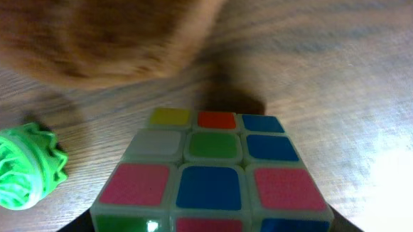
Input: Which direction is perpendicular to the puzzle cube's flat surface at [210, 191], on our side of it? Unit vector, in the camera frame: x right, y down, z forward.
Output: [0.03, -0.87, -0.50]
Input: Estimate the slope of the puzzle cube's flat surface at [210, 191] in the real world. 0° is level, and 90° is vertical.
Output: 77 degrees
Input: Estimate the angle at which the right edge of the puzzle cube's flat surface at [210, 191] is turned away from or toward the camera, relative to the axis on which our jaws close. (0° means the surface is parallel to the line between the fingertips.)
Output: away from the camera by 1 degree
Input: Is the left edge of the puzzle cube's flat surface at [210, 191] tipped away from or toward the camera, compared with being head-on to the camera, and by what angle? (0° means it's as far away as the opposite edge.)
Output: toward the camera by 3 degrees
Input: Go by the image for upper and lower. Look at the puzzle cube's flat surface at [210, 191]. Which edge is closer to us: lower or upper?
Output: the lower edge
